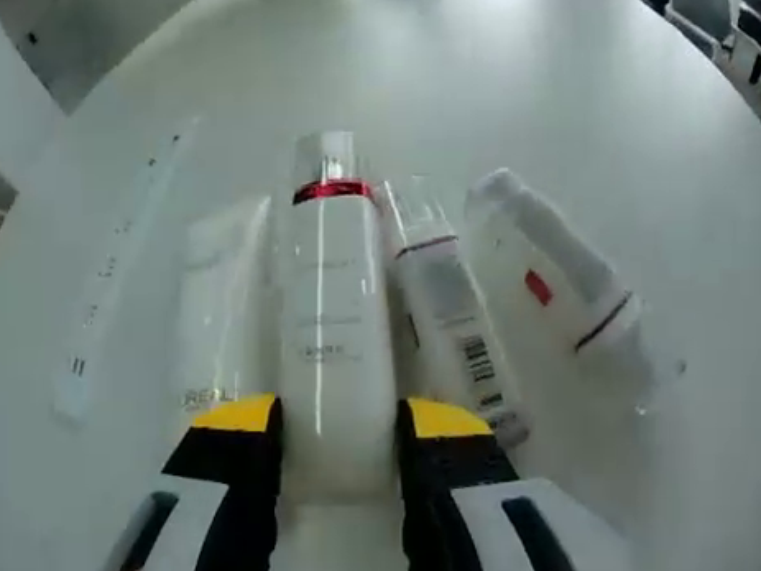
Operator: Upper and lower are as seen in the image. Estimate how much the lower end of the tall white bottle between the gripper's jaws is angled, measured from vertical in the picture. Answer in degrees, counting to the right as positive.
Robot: 1
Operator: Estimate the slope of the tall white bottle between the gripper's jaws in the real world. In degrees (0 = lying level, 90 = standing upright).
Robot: 2 deg.
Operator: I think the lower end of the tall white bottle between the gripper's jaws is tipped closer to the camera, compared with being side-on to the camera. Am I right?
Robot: Yes.
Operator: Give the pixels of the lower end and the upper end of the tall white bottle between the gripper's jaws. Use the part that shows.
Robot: 337,499 and 331,132
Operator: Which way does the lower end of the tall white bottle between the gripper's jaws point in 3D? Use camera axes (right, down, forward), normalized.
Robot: (0.08, 0.91, -0.41)
